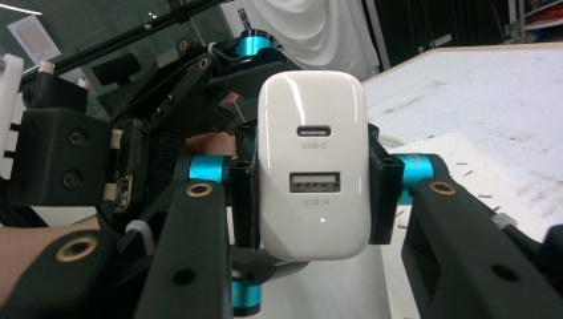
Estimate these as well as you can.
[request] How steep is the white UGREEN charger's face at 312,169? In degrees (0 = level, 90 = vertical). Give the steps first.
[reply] Normal (right, down, forward): [-0.01, -0.13, -0.99]
Up: [-0.39, -0.84, -0.38]
Result: 60°
